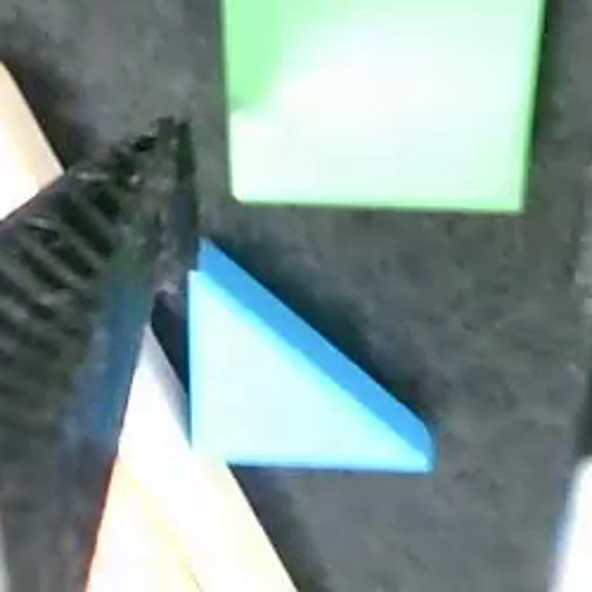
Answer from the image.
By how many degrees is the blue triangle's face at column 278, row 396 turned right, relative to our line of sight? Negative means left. -6
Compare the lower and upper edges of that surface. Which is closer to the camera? upper
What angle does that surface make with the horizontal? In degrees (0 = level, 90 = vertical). 2°
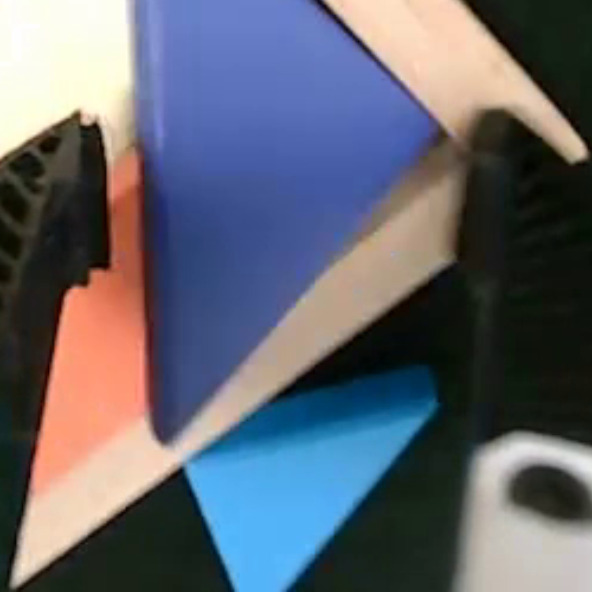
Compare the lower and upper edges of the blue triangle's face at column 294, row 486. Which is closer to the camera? upper
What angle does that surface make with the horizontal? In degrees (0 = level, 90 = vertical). 2°
